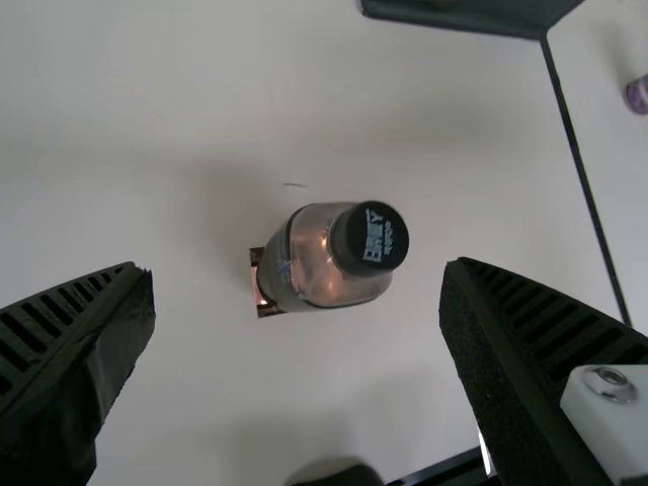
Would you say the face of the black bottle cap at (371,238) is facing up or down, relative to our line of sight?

Up.

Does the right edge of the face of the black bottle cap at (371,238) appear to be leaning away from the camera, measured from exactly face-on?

Yes.

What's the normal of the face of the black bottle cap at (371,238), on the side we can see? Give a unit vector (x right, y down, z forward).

(0.36, -0.23, -0.90)

